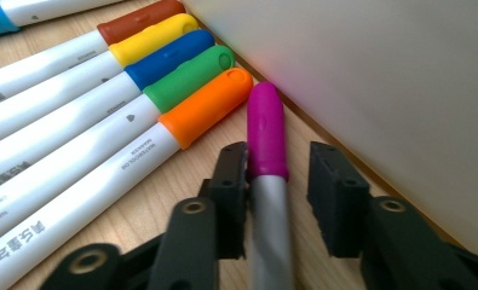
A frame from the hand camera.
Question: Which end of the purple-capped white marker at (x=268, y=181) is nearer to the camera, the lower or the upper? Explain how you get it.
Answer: Ends: lower (x=272, y=289); upper (x=265, y=82)
Axis, upper to lower (right, down, forward): (-0.02, 0.88, -0.47)
Result: lower

